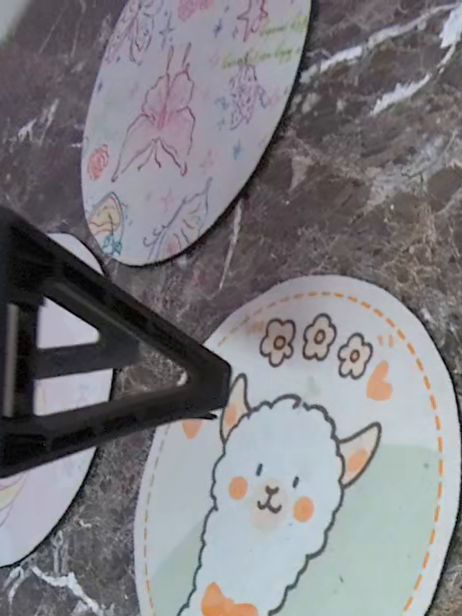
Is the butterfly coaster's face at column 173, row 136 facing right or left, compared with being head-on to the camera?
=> Left
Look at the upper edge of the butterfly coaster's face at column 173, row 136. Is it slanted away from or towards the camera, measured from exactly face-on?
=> Away
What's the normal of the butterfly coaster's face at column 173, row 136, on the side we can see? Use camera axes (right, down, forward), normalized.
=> x=-0.75, y=-0.39, z=-0.54
